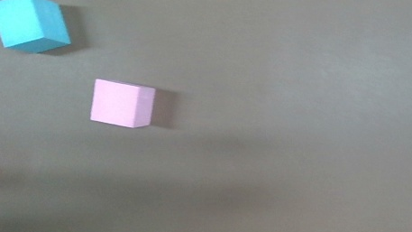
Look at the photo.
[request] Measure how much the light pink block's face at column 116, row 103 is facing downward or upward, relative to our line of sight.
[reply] 0°
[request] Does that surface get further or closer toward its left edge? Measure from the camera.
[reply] further
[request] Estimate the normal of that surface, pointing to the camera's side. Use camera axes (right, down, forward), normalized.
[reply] x=-0.26, y=0.02, z=-0.97
